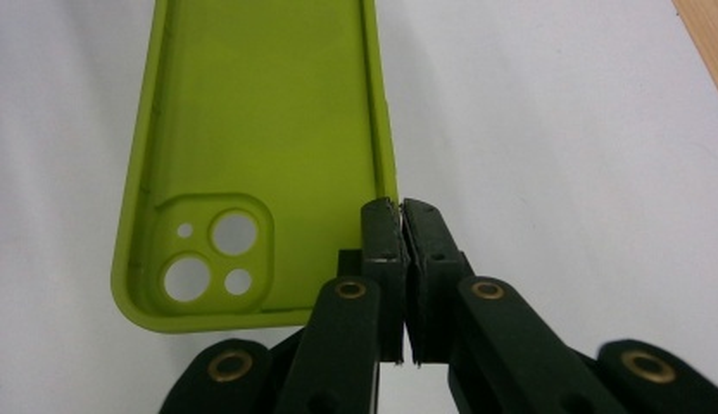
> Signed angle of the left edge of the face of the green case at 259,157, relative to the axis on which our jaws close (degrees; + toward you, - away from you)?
7
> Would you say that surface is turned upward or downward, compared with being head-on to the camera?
upward
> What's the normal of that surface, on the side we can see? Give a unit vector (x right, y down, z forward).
[0.11, -0.32, -0.94]
